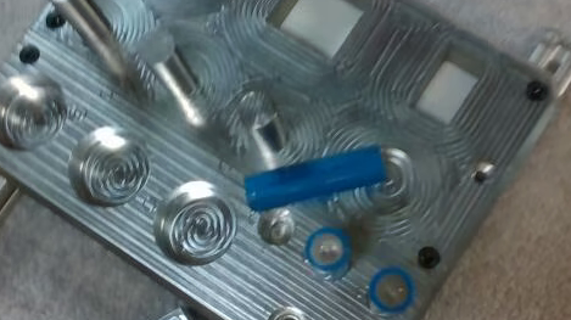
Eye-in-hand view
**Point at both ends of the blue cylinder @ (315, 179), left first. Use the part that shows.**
(246, 195) and (384, 163)

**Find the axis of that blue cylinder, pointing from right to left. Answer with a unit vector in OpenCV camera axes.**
x=-0.97, y=0.23, z=0.05

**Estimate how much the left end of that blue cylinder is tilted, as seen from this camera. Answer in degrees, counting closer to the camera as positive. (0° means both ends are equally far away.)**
-1

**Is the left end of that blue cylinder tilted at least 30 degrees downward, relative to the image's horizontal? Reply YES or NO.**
NO

